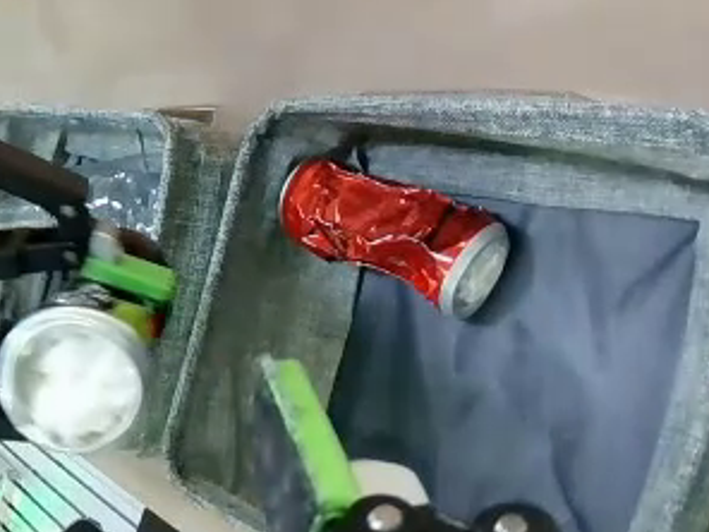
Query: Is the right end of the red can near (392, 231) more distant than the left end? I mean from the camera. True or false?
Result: False
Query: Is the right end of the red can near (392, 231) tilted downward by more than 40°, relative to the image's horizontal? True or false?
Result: False
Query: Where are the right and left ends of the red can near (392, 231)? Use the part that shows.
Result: (502, 270) and (281, 193)
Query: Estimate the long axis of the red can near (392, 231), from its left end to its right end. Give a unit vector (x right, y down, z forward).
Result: (0.76, 0.30, -0.58)
